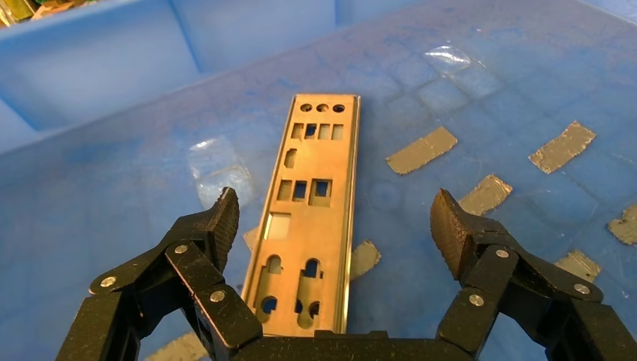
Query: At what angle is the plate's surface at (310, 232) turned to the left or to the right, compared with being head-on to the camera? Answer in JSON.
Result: {"direction": "left", "degrees": 7}
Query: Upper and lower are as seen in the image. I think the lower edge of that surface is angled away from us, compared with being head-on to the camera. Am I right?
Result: Nope
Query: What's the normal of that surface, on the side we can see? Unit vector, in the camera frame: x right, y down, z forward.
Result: [-0.09, -0.58, -0.81]
